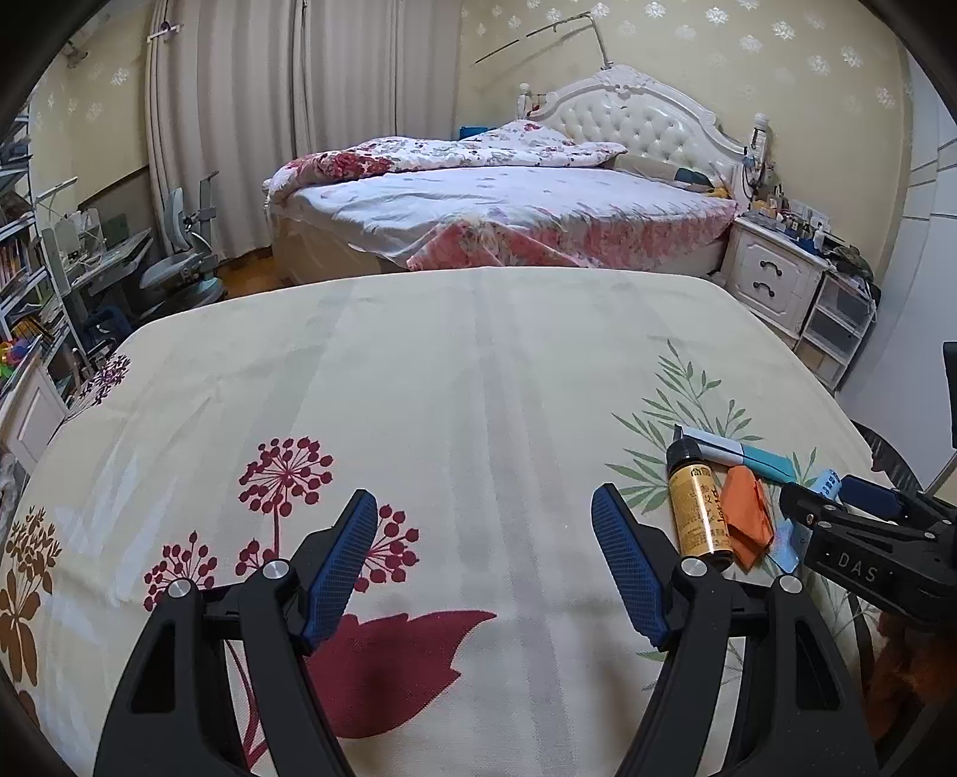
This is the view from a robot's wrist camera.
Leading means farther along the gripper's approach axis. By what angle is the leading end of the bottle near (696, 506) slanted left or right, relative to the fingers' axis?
Right by 9 deg.

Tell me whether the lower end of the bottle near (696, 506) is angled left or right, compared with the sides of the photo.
Right.

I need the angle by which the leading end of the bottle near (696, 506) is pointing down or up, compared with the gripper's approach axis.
Up by 24 deg.

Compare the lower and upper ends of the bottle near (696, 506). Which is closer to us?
Lower.

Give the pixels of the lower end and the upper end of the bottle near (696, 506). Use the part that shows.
(712, 574) and (676, 438)

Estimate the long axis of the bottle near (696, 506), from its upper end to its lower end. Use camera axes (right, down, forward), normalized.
x=-0.14, y=0.60, z=-0.79

